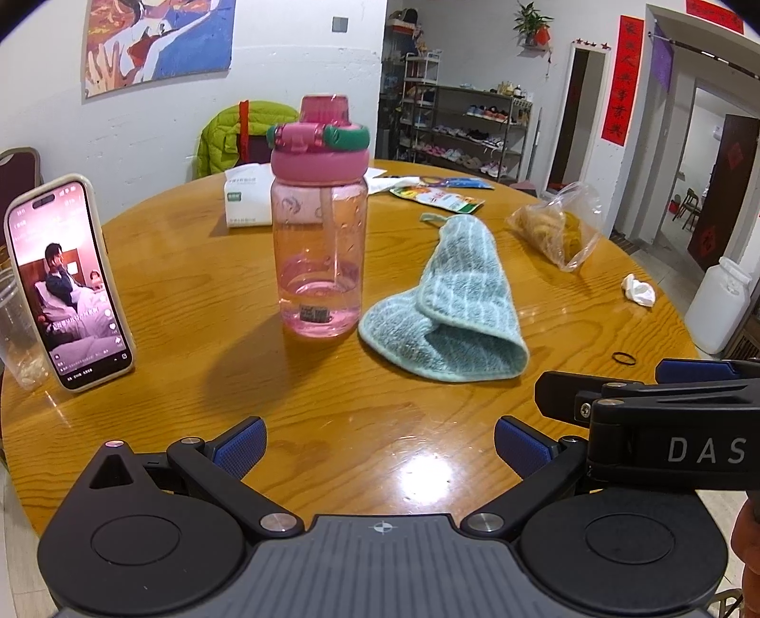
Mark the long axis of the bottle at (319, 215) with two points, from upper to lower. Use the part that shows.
(327, 95) and (318, 337)
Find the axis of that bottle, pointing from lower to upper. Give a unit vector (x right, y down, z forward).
[0.10, -0.81, -0.58]
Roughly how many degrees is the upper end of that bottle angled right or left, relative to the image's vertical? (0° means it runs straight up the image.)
Right by 2°.
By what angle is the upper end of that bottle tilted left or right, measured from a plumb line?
Right by 2°.
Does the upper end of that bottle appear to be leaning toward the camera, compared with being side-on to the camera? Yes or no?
Yes.
